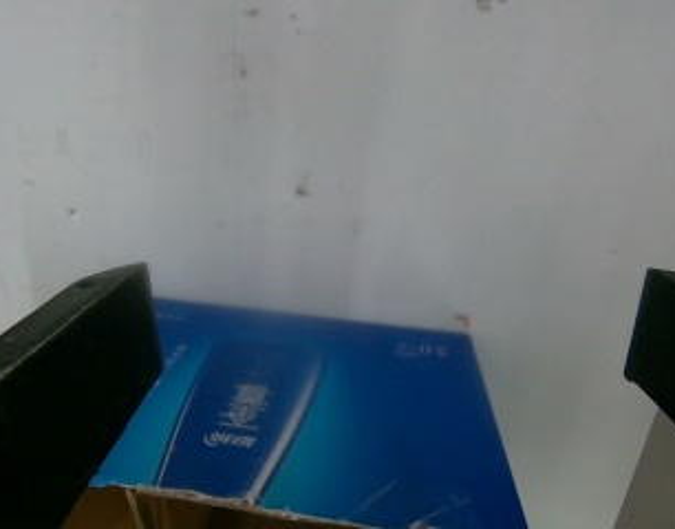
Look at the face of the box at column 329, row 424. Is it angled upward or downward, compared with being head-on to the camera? upward
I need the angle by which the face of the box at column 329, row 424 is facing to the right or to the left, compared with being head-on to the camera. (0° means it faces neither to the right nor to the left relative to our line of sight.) to the right by 7°
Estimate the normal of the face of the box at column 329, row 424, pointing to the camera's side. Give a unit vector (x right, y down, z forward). [0.08, -0.93, -0.35]
